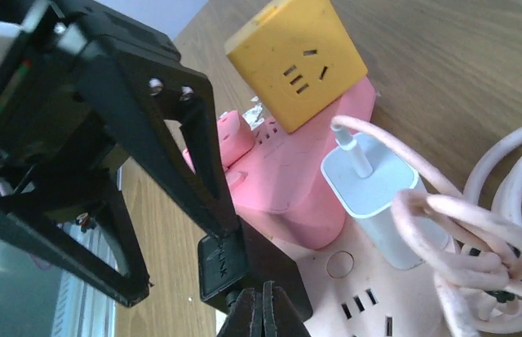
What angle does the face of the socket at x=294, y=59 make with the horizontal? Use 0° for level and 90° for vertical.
80°
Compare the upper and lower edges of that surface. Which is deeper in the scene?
Lower
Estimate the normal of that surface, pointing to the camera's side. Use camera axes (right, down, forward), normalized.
[0.15, 0.50, -0.85]
